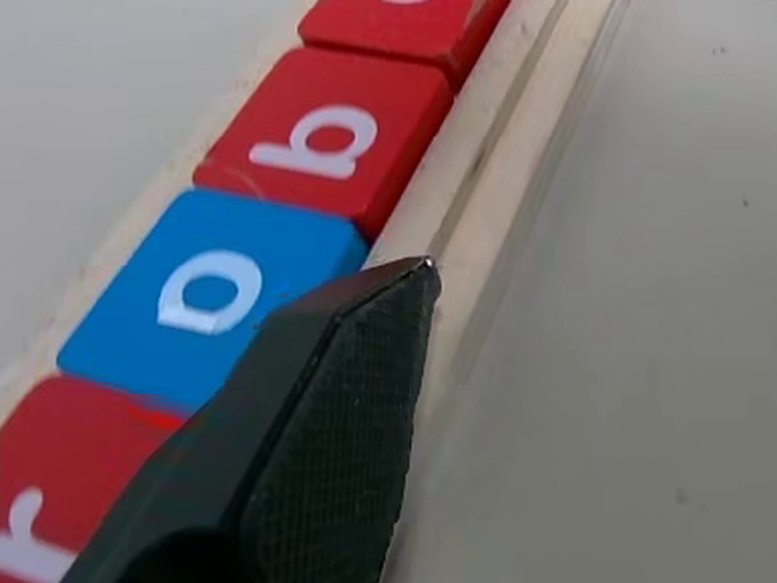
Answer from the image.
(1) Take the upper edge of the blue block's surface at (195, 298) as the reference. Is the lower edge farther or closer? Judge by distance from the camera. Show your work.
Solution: Normal (right, down, forward): (-0.32, -0.55, -0.77)
Result: closer
